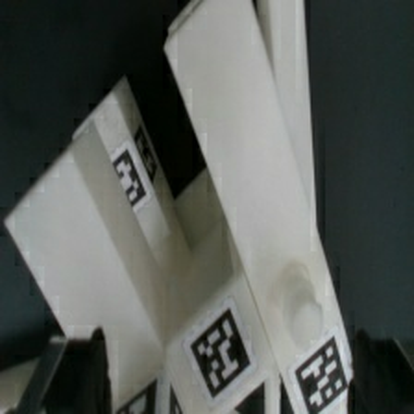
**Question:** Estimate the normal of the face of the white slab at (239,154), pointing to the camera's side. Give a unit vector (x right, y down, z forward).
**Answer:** [0.06, 0.33, -0.94]

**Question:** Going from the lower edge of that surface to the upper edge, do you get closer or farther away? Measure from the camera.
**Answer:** Closer

